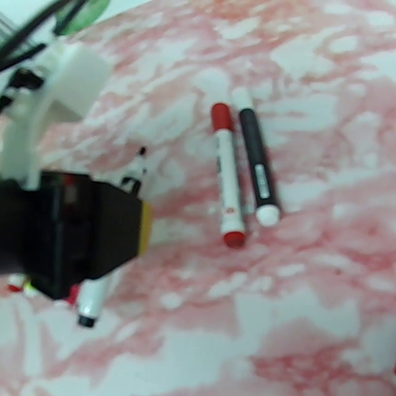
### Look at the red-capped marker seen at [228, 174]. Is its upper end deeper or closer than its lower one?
Deeper.

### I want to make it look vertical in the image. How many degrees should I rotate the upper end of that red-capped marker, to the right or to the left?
Turn it 6 degrees right.

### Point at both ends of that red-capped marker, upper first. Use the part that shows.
[219, 102] and [234, 248]

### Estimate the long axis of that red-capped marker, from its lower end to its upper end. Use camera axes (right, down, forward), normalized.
[-0.03, -0.78, 0.62]

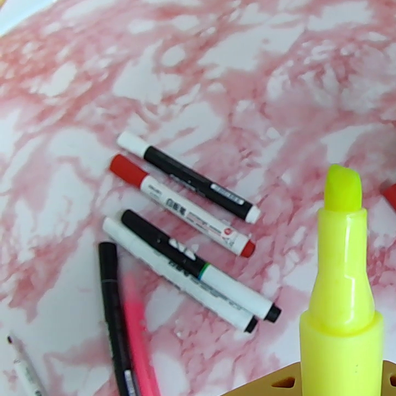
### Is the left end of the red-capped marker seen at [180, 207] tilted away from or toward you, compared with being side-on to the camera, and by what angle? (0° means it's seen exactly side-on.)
20 degrees away.

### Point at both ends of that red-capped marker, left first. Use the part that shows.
[112, 159] and [253, 252]

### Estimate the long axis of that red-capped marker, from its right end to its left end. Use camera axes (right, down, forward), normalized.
[-0.82, -0.50, 0.29]

